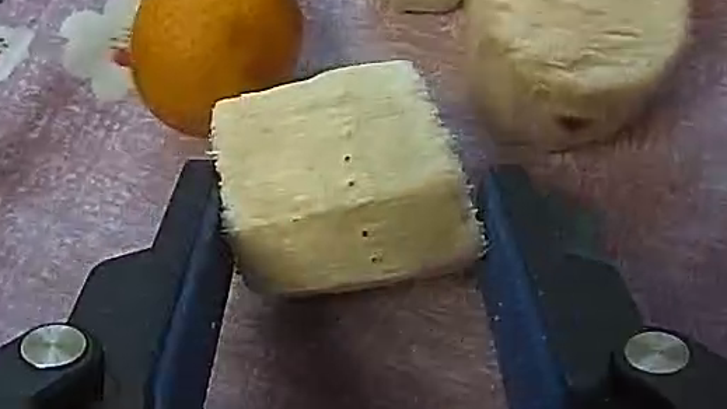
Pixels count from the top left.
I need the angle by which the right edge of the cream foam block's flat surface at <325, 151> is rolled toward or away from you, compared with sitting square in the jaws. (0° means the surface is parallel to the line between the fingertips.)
toward by 11°
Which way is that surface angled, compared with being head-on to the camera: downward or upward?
up
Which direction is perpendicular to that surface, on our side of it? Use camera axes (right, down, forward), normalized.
[-0.16, -0.46, -0.87]
